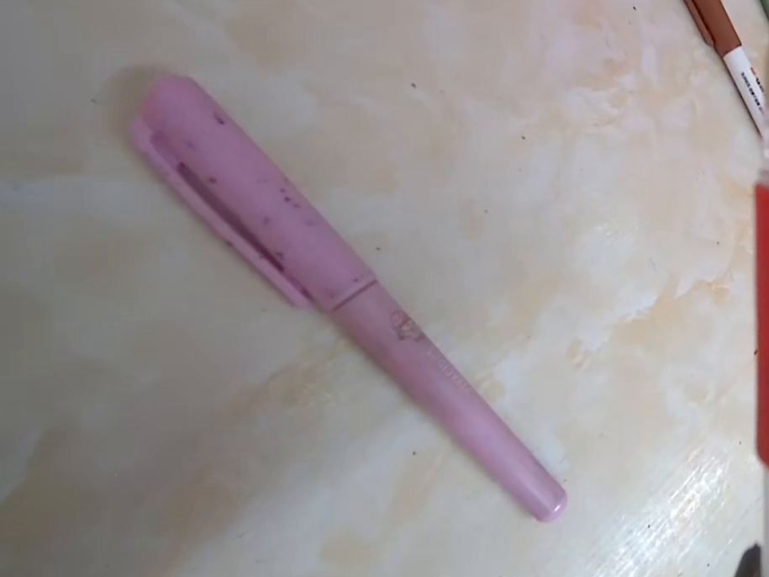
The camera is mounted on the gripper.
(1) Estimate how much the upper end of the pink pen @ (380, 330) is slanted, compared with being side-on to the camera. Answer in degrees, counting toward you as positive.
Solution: 3
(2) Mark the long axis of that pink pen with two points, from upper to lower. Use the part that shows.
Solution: (140, 89) and (562, 511)
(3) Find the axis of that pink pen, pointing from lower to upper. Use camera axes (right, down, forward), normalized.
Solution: (-0.64, -0.76, 0.00)
